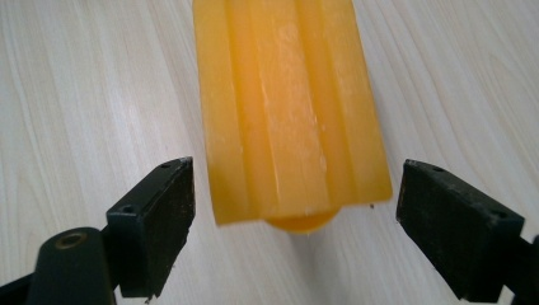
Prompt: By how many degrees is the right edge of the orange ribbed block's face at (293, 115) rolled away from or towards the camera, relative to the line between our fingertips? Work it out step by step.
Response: Normal (right, down, forward): [-0.02, -0.18, -0.98]
Line between the fingertips: [1.00, 0.01, 0.01]
Result: towards by 2°

